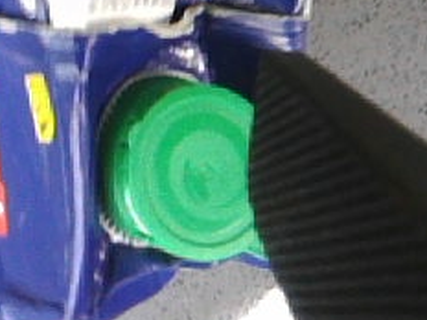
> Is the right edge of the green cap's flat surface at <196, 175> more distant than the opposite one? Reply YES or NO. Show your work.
Normal (right, down, forward): (0.48, 0.02, -0.87)
Result: YES
